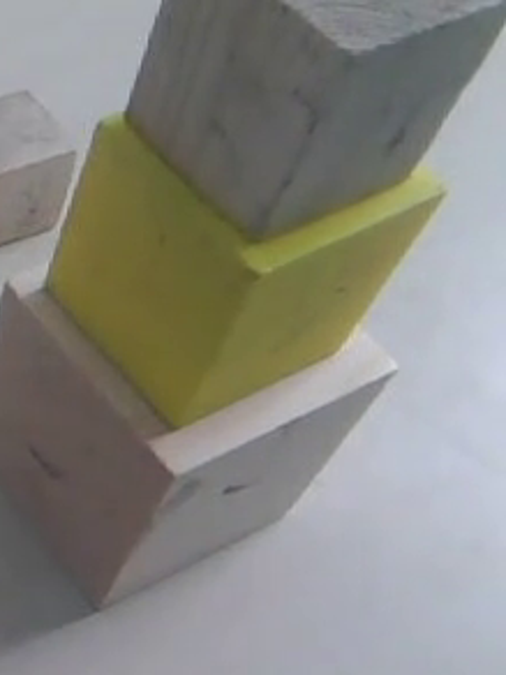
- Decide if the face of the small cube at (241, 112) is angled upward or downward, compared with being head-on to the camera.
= downward
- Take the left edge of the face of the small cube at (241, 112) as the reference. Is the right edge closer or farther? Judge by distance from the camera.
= closer
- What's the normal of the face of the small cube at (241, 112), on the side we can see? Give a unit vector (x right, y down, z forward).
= [-0.67, 0.34, -0.66]
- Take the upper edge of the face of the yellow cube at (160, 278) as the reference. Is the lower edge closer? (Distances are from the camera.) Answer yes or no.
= no
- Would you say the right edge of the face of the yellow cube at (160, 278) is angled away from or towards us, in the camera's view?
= towards us
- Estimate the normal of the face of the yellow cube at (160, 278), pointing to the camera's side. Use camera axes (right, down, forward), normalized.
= [-0.68, 0.33, -0.65]
